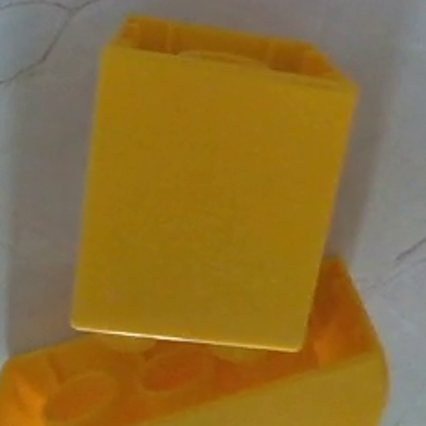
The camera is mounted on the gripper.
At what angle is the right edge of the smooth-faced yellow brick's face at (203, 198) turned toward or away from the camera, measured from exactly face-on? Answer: 0°
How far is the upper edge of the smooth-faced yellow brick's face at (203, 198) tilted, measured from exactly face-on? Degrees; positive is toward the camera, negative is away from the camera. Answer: 21
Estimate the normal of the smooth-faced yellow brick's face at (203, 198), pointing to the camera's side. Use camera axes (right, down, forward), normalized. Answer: [0.02, 0.38, -0.93]
